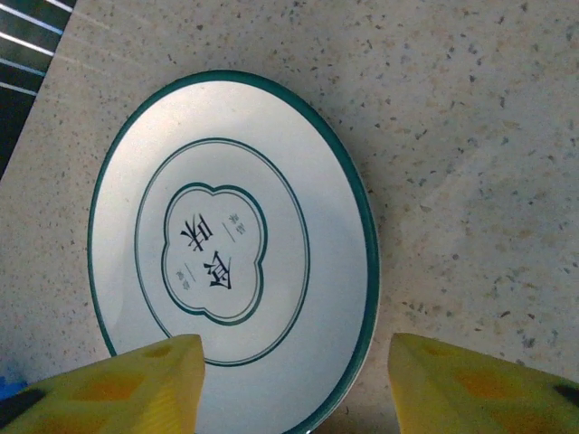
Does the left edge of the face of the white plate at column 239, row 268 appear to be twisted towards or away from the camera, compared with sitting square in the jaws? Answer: Away from the camera.
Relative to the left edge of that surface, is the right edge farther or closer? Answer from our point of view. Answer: Closer.
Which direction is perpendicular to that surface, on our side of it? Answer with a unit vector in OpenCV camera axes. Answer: [-0.50, 0.02, -0.87]
